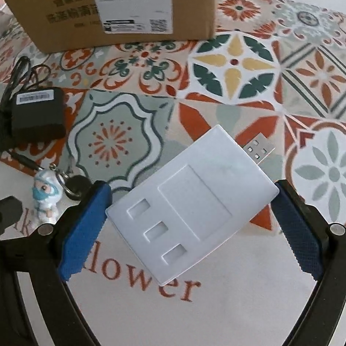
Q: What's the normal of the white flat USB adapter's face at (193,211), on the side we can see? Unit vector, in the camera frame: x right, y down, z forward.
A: (-0.14, -0.20, -0.97)
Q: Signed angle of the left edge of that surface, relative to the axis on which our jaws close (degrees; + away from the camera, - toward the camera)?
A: 4
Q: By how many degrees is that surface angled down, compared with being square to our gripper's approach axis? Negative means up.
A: -39
